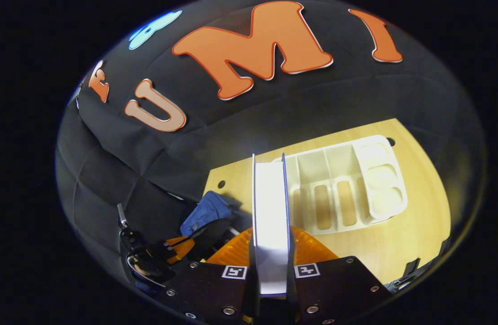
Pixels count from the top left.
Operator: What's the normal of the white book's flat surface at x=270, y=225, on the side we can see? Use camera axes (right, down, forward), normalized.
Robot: [-0.15, -0.48, -0.86]
